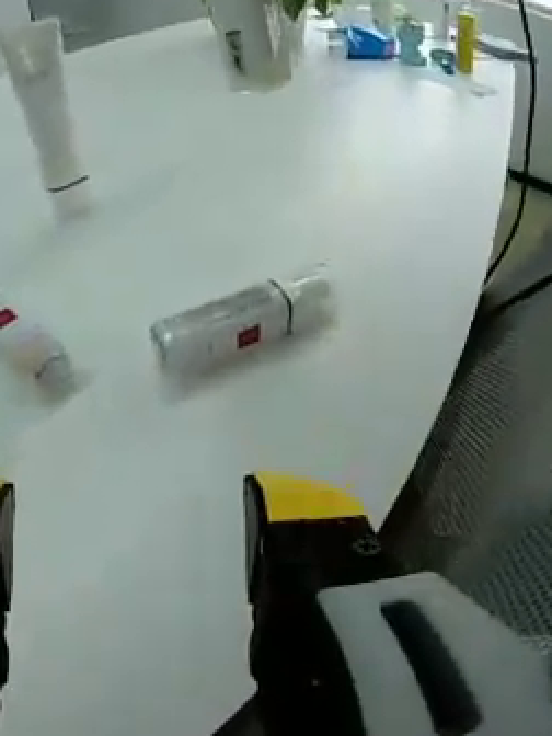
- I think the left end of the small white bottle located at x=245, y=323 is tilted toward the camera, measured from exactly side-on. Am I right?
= Yes
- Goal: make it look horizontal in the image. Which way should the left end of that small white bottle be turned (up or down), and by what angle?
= Turn it 21 deg up
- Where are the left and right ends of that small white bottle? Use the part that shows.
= x=157, y=355 and x=332, y=289
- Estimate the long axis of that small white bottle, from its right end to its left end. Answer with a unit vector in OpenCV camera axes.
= [-0.85, 0.35, -0.38]
